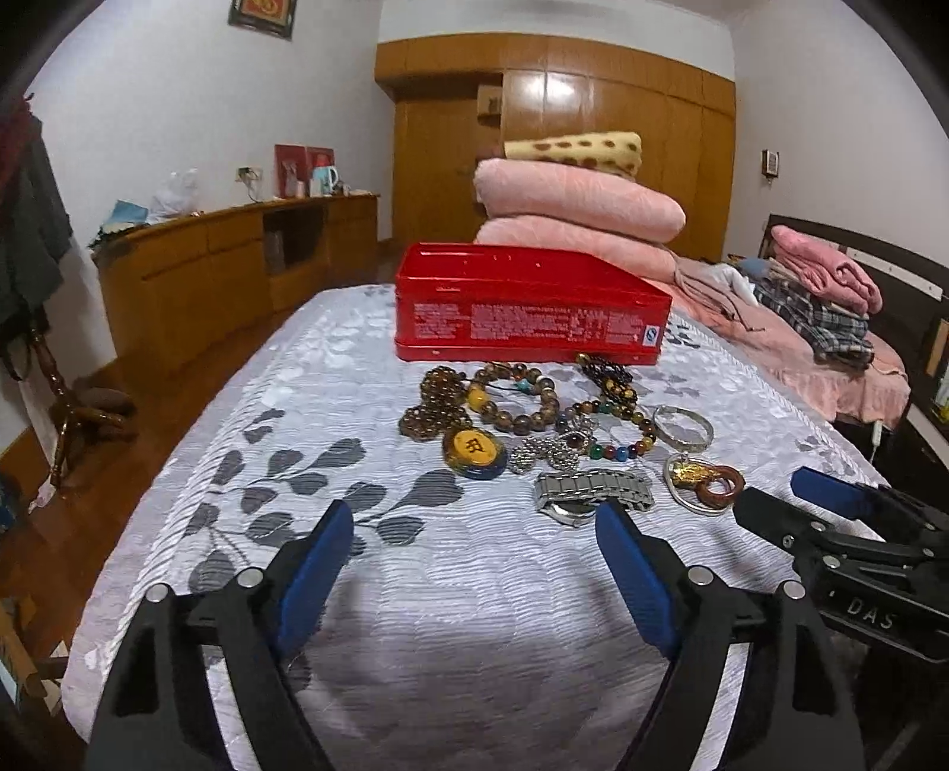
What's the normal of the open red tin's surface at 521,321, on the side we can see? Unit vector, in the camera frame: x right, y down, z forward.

x=0.10, y=0.48, z=-0.87

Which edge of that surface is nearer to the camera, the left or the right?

left

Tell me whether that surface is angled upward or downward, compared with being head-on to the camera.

down

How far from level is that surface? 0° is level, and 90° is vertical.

90°

